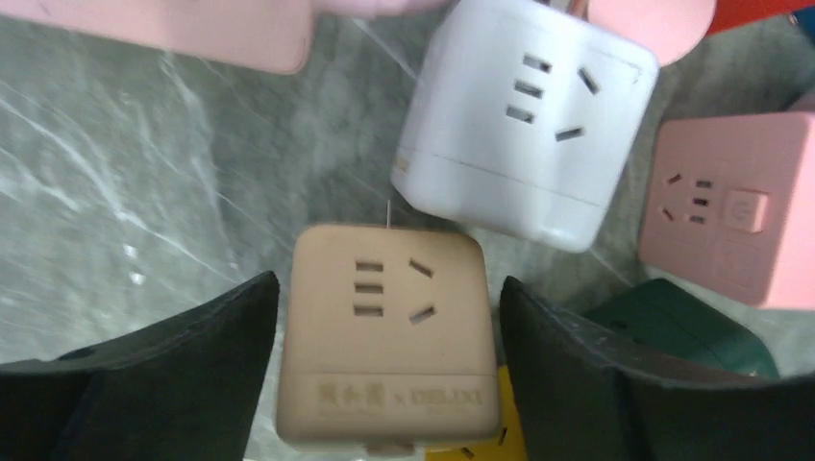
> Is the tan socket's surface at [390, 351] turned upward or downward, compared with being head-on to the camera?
Up.
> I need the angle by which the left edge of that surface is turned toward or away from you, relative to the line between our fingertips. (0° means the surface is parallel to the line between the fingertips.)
5 deg toward.
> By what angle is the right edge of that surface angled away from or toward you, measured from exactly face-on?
3 deg away.
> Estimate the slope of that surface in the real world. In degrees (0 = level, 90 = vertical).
40 deg.
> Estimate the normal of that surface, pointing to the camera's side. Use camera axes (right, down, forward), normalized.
(0.10, -0.47, -0.88)
